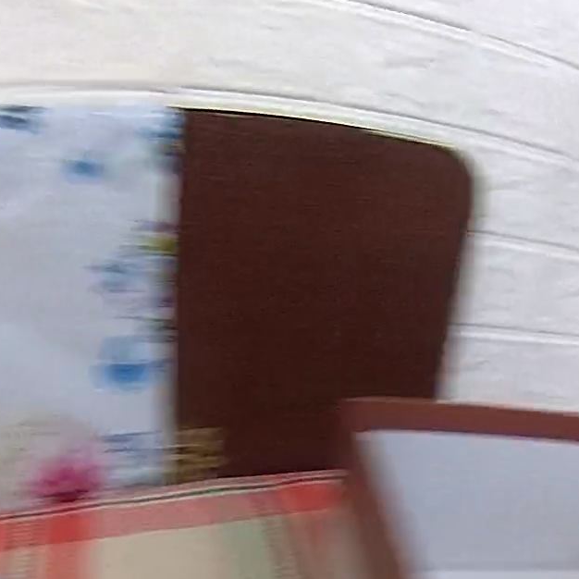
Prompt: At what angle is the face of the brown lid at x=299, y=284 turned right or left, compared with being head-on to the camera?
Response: right by 20 deg

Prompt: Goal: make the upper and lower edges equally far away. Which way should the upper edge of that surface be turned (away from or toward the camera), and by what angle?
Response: turn it away from the camera by 12 deg

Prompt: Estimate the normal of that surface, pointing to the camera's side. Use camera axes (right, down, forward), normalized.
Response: (0.32, 0.19, -0.93)

